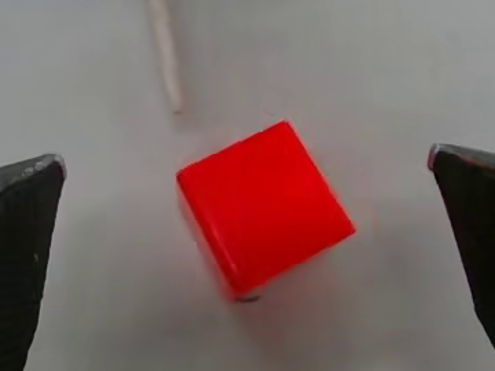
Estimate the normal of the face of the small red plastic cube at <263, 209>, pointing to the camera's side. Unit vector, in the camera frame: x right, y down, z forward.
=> [0.06, -0.37, -0.93]
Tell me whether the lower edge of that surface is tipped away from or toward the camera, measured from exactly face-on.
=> Toward the camera.
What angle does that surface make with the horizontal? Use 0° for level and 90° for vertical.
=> 5°.
